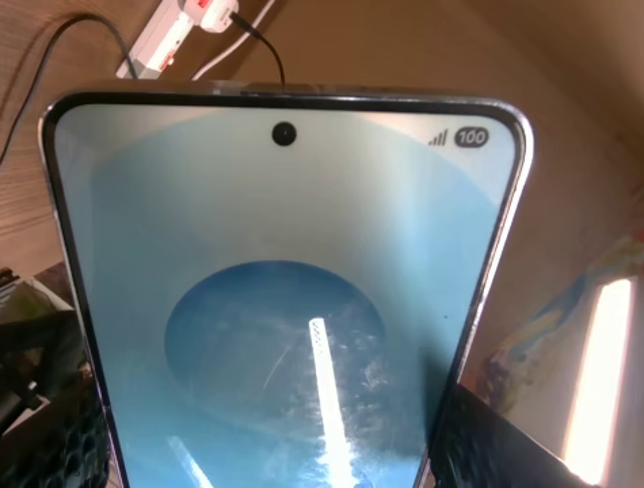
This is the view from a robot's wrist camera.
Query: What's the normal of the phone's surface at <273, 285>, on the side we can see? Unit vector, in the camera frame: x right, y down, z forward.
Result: (0.06, 0.44, -0.89)
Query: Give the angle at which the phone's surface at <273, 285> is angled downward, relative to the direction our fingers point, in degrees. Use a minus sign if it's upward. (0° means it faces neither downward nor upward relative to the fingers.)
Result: 0
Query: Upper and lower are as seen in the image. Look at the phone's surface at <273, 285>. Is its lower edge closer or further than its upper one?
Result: further
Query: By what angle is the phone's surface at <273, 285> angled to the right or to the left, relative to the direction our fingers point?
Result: left by 2°
